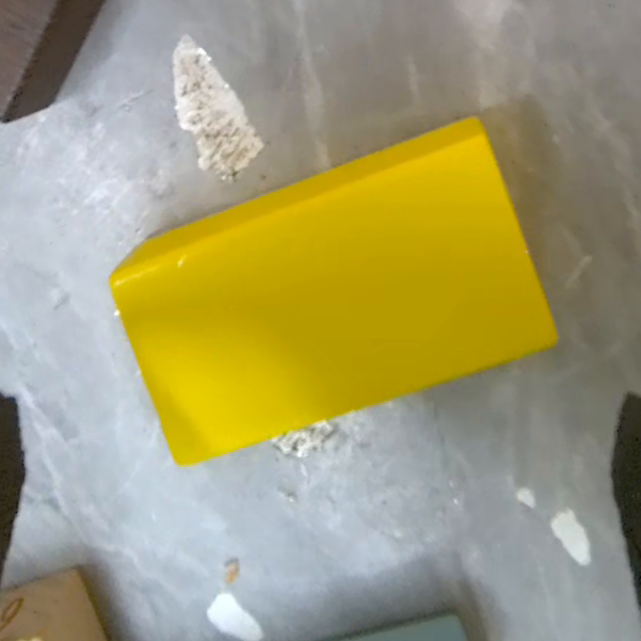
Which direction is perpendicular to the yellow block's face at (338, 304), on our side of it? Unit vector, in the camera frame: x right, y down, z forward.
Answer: x=-0.09, y=0.44, z=-0.89
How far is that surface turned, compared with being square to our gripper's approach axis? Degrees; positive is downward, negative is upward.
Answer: -21
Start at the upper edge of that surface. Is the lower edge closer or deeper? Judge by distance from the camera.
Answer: Deeper
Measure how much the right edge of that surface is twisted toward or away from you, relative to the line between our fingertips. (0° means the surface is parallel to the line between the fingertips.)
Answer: Toward me by 6°
